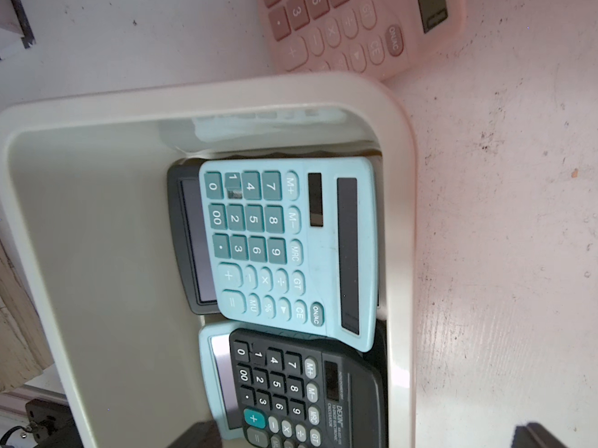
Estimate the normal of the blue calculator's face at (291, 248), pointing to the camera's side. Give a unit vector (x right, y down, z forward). x=-0.55, y=0.17, z=-0.82
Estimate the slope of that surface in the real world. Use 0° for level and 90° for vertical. 9°
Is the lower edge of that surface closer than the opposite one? no
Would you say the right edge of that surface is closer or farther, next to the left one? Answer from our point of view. closer
